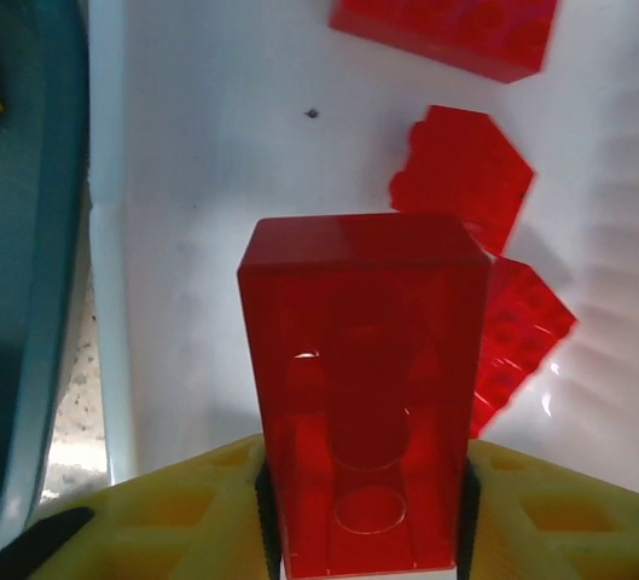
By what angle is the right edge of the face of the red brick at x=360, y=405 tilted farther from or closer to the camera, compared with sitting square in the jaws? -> 5° farther
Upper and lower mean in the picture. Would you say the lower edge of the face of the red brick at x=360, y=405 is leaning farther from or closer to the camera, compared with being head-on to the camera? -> Farther
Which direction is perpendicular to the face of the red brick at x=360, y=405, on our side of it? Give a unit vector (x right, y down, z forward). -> x=-0.02, y=0.39, z=-0.92
